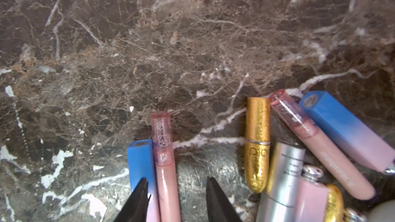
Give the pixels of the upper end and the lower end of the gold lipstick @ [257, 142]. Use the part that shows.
[258, 97] and [255, 192]

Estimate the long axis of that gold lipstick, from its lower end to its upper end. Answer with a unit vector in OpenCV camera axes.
[0.06, -0.99, -0.10]

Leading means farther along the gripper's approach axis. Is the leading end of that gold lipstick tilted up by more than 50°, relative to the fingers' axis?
yes

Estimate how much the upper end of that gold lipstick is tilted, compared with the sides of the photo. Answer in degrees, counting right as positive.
2

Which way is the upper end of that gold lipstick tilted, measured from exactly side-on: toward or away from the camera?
toward

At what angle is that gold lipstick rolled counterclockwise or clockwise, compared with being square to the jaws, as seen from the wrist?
clockwise by 3°

